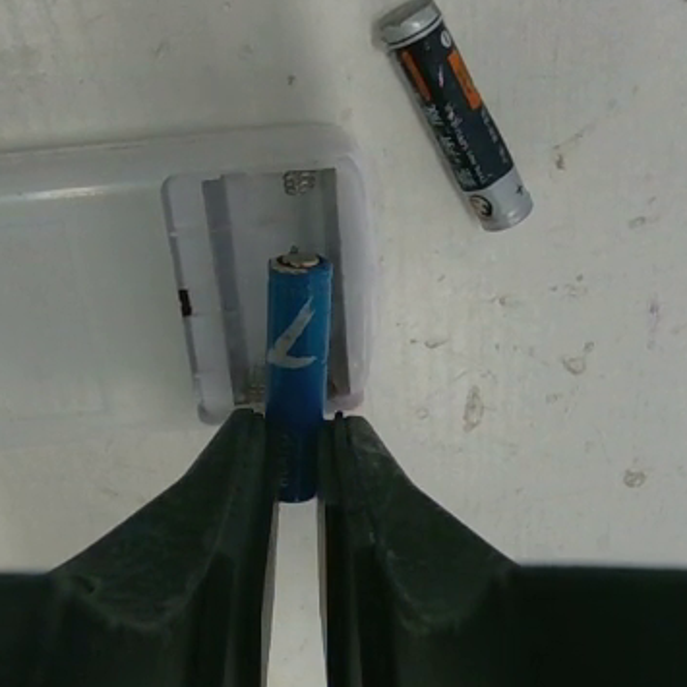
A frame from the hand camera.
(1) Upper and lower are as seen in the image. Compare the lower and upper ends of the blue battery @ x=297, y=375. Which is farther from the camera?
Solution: lower
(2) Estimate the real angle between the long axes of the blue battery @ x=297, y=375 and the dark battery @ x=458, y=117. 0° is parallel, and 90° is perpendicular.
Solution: 36°
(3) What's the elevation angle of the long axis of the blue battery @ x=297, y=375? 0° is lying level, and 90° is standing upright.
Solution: 12°
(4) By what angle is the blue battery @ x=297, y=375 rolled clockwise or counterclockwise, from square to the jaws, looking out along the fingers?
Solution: clockwise by 3°
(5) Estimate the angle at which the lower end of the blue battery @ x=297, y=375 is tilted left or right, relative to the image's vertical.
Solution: left by 3°
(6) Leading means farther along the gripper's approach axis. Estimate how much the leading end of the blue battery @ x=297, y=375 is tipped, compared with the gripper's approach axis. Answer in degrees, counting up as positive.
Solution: 57
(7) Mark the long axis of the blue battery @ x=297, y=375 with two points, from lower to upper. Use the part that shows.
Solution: x=291, y=501 and x=302, y=250
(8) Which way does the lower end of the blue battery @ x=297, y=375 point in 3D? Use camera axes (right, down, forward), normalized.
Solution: (-0.06, 0.95, 0.31)
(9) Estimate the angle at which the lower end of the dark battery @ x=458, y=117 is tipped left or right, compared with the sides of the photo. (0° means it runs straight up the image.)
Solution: right by 27°
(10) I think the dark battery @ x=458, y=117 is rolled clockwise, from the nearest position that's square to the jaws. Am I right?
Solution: no
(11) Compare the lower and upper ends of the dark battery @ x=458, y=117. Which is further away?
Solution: lower
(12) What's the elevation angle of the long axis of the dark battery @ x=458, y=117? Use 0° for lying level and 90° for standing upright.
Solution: 0°
